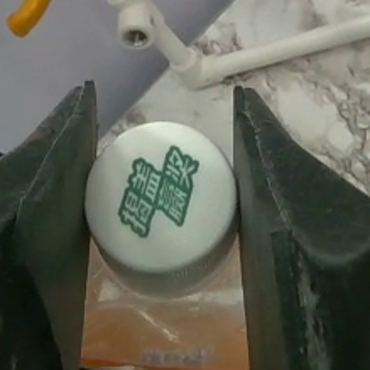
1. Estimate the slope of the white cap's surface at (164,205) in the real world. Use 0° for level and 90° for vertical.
30°
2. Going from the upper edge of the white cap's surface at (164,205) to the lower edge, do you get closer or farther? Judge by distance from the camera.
closer
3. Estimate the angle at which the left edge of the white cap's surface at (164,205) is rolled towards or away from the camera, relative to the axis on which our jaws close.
towards by 1°
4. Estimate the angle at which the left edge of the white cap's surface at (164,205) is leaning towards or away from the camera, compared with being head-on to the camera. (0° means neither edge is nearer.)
away by 3°
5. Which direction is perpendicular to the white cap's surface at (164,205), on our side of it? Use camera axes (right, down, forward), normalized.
[-0.02, -0.25, -0.97]
